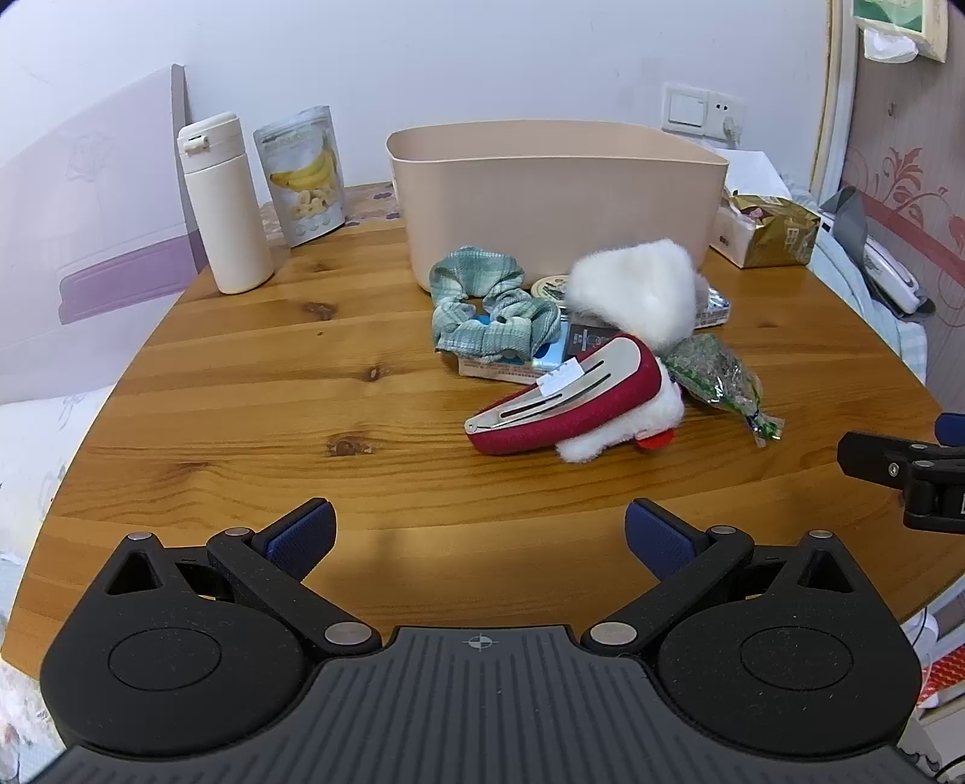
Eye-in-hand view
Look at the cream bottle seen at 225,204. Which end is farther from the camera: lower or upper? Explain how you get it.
Ends: lower 248,291; upper 207,117
Axis, upper to lower (right, down, forward): (0.00, 0.73, 0.68)
Result: lower

